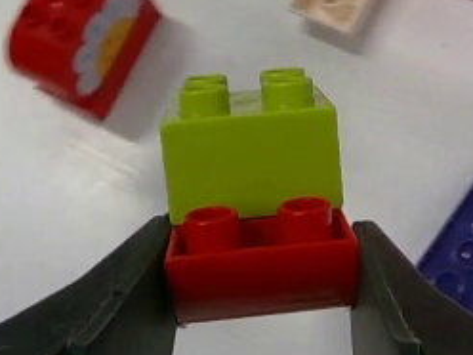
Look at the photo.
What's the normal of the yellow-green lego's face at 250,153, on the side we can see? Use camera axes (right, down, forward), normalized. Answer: x=0.00, y=0.21, z=-0.98
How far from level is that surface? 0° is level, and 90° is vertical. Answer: 28 deg.
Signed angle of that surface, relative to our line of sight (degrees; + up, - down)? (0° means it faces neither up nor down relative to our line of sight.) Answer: -11
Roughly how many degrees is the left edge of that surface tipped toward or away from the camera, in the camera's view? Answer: 1 deg toward the camera.
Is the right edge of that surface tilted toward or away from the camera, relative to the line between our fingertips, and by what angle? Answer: 5 deg away from the camera.
